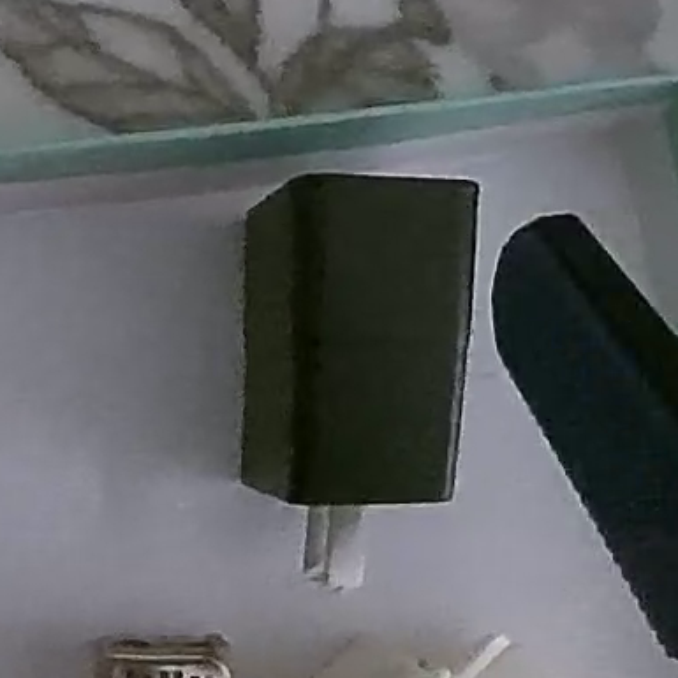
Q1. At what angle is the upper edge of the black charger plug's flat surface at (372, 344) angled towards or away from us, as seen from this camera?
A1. 2 deg towards

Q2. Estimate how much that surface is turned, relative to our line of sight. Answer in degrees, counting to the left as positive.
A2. -17

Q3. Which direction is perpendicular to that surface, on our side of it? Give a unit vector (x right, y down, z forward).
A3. [0.26, 0.03, -0.96]

